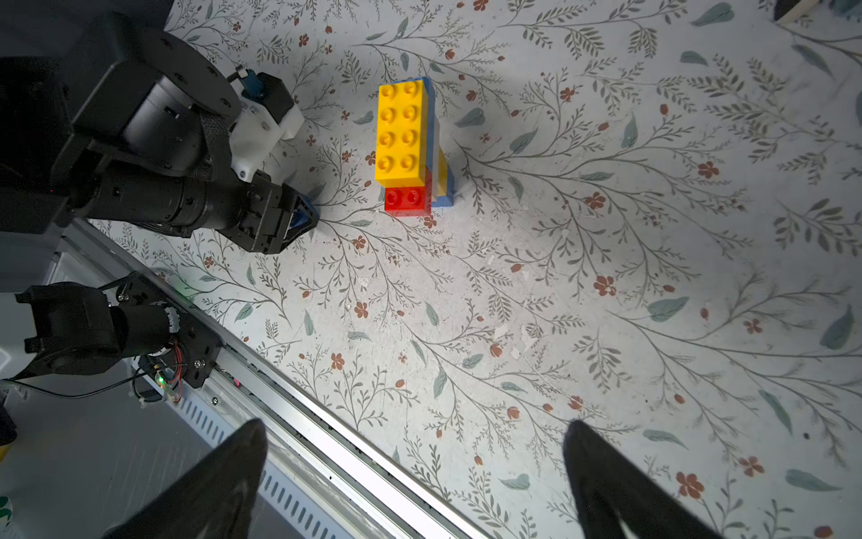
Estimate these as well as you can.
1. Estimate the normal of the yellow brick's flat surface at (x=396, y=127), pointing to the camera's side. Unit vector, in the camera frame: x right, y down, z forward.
[-0.19, -0.07, -0.98]
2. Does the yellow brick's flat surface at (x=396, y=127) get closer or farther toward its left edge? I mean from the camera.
farther
